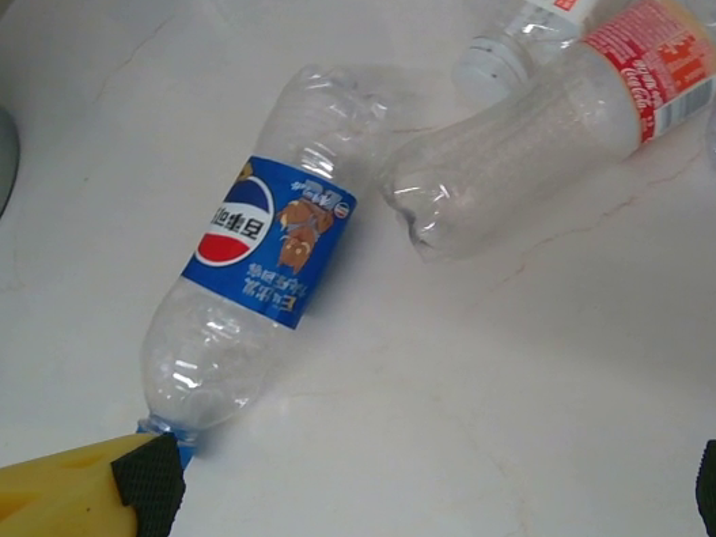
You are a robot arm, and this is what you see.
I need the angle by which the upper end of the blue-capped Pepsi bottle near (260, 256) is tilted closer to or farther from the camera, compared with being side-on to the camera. 3° farther from the camera
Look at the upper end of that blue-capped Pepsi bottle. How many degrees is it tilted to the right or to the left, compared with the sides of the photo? 27° to the right
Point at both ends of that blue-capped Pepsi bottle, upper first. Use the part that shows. (354, 75) and (160, 453)
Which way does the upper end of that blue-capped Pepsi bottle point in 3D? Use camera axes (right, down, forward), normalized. [0.43, -0.90, 0.10]
